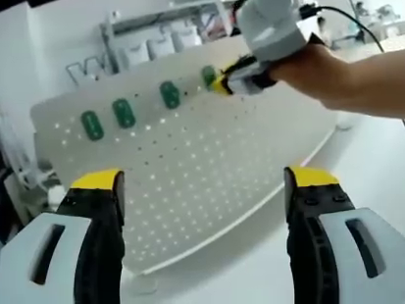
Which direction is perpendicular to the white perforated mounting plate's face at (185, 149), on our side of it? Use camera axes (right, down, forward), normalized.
[0.47, 0.23, -0.85]
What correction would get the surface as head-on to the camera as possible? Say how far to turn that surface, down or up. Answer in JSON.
{"turn": "up", "degrees": 15}
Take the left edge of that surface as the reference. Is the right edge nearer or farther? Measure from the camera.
Farther.
